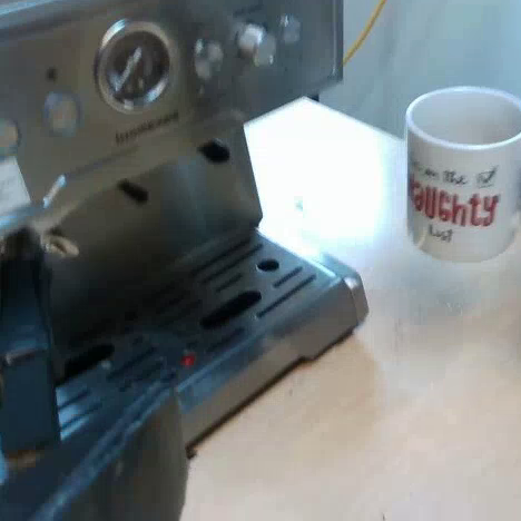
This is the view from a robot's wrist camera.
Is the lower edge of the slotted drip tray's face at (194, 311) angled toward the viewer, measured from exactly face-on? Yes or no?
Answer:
yes
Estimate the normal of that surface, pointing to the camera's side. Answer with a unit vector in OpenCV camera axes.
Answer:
[-0.06, -0.77, -0.63]
